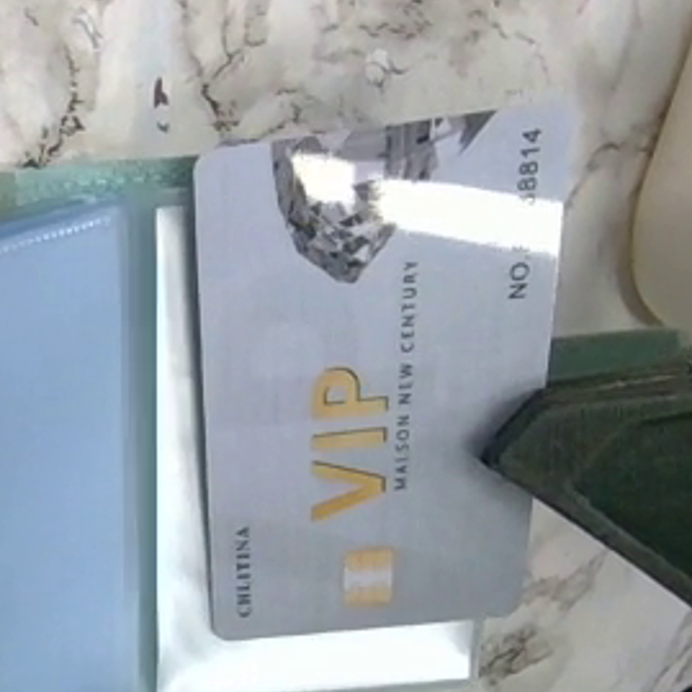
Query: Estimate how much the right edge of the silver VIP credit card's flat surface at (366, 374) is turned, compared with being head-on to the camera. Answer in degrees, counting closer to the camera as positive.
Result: -25
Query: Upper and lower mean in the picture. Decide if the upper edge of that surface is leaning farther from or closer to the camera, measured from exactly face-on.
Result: Closer to the camera
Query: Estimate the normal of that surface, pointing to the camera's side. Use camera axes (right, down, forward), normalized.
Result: [0.40, 0.20, -0.89]
